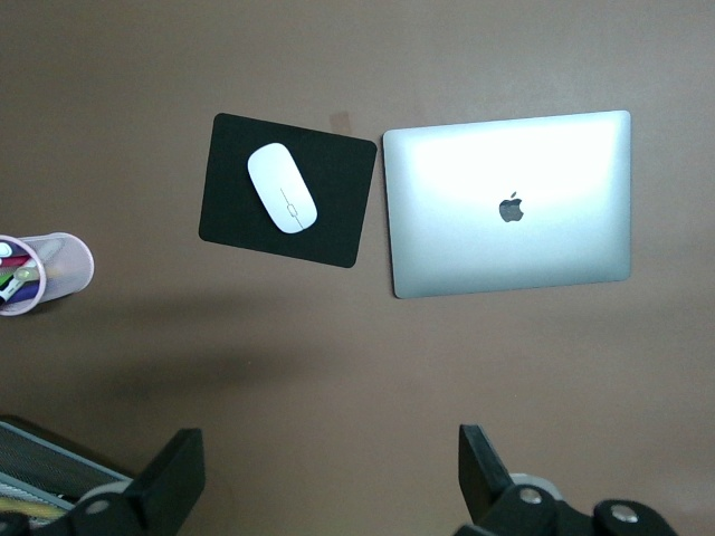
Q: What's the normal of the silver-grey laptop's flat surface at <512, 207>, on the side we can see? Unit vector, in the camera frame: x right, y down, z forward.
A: x=-0.02, y=0.14, z=-0.99
